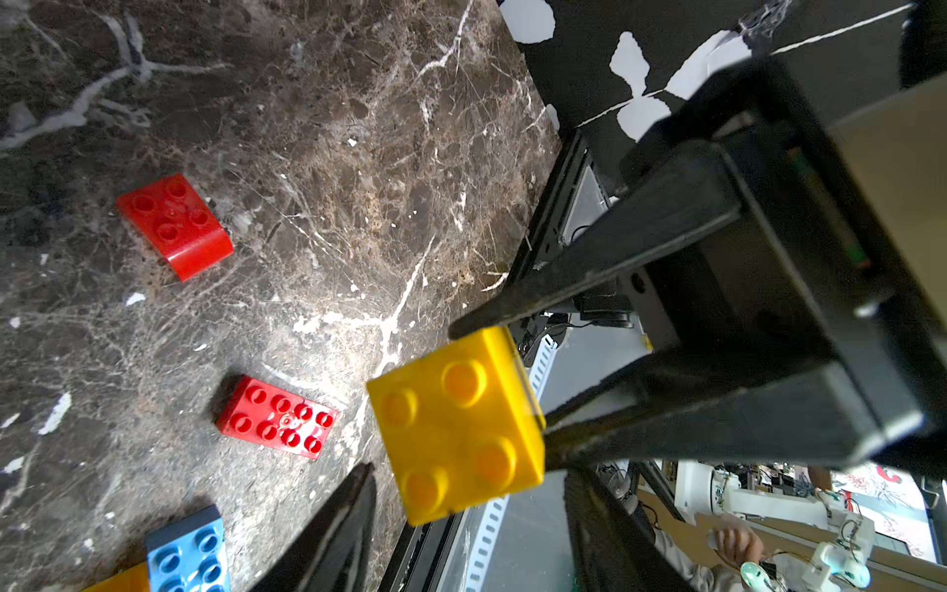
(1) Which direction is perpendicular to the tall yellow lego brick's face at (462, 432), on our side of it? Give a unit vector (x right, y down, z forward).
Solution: [-0.09, -0.07, -0.99]
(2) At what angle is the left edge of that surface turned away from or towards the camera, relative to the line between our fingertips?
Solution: away from the camera by 6°
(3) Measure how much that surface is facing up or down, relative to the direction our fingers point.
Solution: up by 32°
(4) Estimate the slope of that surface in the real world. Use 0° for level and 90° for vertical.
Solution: 52°
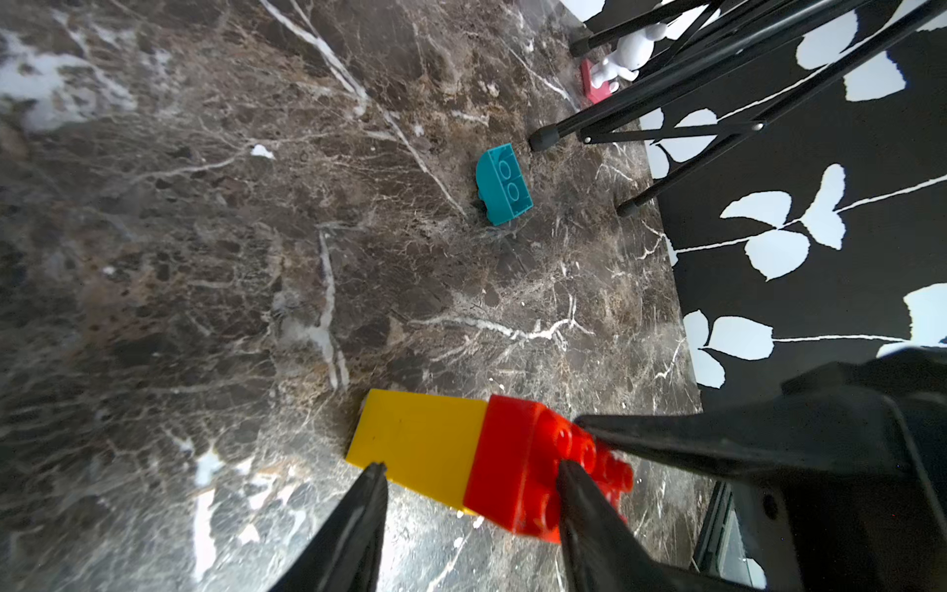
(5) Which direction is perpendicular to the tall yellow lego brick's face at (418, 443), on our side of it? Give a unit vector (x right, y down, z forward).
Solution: [-0.65, -0.46, -0.60]
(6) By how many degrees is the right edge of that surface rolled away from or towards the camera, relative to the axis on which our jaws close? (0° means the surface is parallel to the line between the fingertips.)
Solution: towards the camera by 42°
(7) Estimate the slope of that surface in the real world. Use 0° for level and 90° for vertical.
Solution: 89°
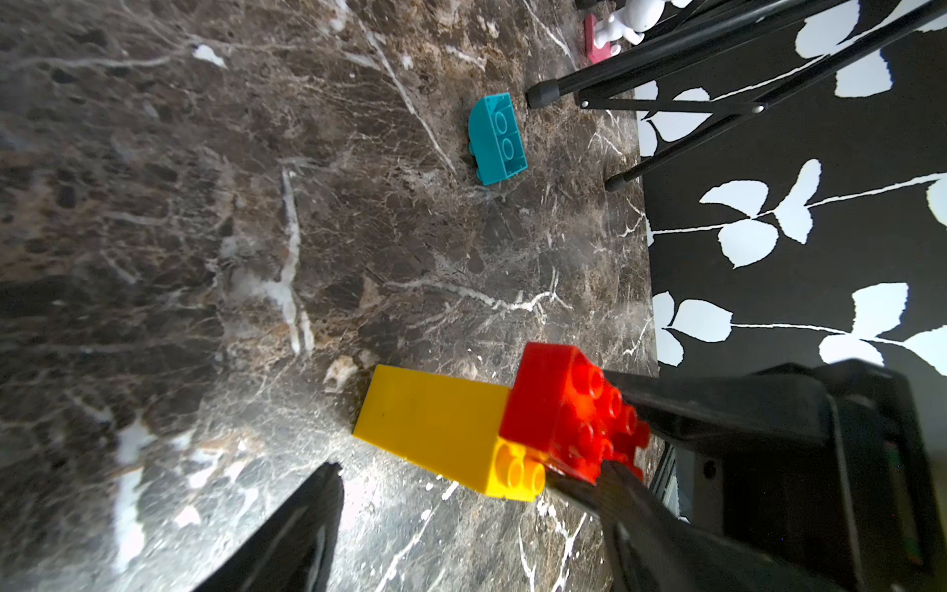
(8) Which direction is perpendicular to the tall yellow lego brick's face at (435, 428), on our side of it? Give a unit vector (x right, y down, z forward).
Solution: [-0.61, -0.40, -0.69]
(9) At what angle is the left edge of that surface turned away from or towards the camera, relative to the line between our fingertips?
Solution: away from the camera by 38°
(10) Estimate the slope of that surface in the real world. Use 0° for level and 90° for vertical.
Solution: 89°
